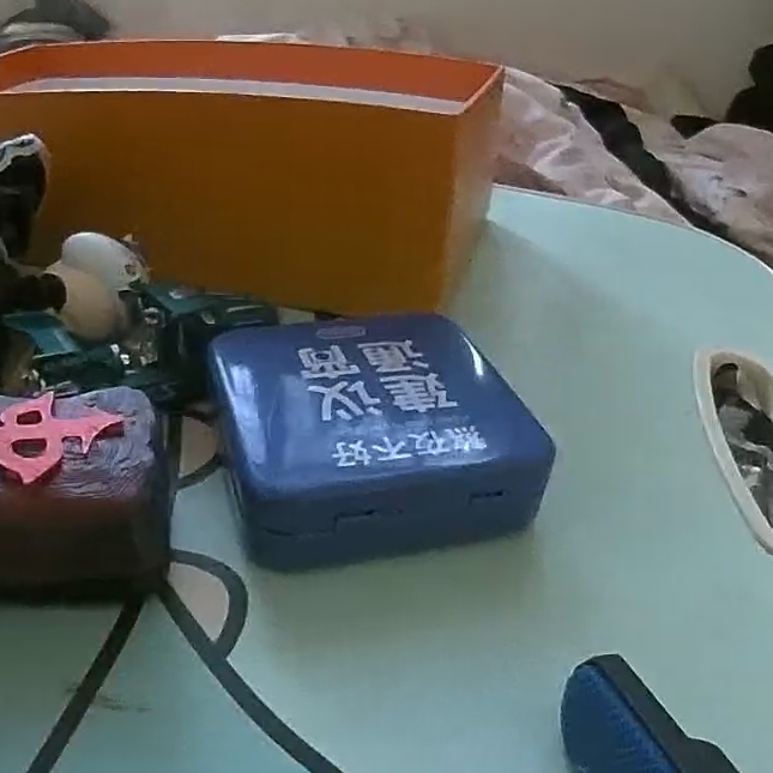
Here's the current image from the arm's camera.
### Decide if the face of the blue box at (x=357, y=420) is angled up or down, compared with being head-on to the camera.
Up.

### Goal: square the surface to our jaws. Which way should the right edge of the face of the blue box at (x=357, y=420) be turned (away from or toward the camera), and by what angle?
Turn it 2° away from the camera.

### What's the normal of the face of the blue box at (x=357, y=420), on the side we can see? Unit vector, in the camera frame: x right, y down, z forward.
[0.09, -0.83, -0.55]

